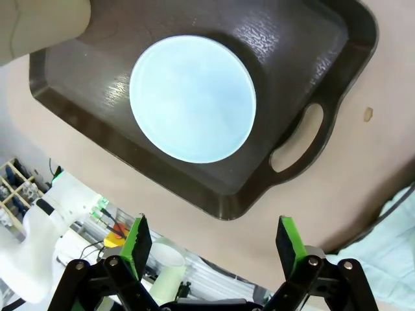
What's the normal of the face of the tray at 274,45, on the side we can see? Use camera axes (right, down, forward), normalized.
(-0.32, 0.50, -0.80)

